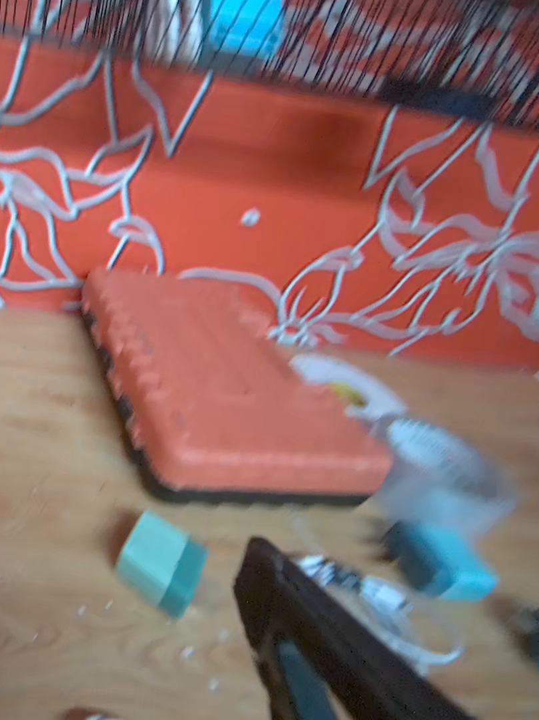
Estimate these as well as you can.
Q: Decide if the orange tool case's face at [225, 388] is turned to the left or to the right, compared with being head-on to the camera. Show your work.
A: Normal (right, down, forward): (0.41, -0.78, -0.47)
Result: Right
